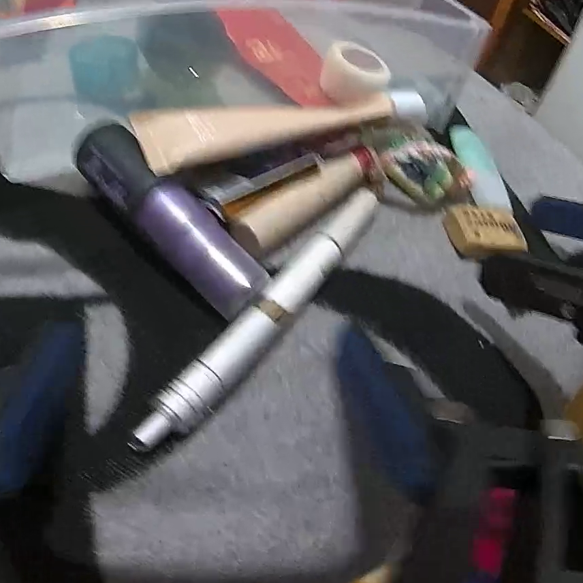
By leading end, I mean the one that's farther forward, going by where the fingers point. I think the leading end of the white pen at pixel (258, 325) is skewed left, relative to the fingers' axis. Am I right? No.
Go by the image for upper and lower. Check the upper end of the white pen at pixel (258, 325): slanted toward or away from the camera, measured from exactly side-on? Away from the camera.
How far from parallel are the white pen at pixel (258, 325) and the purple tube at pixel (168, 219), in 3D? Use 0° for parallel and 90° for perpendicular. 85 degrees.
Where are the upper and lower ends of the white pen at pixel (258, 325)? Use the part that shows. (371, 190) and (136, 451)
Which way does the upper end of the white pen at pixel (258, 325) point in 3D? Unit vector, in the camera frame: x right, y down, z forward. (0.52, -0.61, 0.59)
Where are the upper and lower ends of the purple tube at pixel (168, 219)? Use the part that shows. (87, 135) and (251, 301)
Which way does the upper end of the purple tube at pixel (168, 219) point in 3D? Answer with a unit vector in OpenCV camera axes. (-0.72, -0.69, 0.08)
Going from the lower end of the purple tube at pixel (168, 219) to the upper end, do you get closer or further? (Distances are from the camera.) Further.
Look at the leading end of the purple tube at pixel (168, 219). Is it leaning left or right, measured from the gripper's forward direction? Left.
